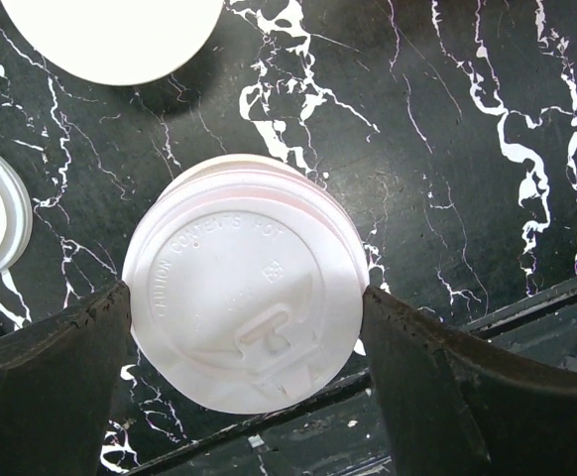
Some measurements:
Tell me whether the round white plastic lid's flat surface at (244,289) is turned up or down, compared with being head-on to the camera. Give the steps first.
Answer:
Normal (right, down, forward): x=0.06, y=0.26, z=-0.96
Result: down
